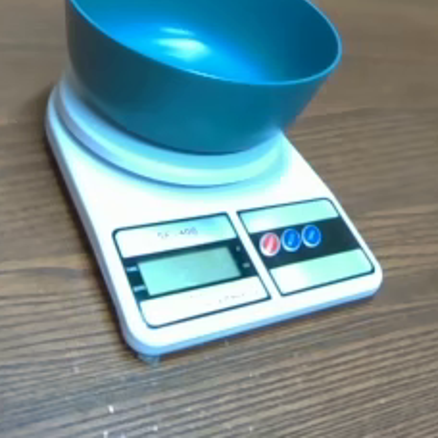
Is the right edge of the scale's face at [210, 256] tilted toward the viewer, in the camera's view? No.
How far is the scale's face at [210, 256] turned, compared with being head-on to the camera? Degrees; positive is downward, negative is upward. -37
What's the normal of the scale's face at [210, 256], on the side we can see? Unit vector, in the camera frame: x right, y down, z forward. [0.32, -0.62, -0.72]
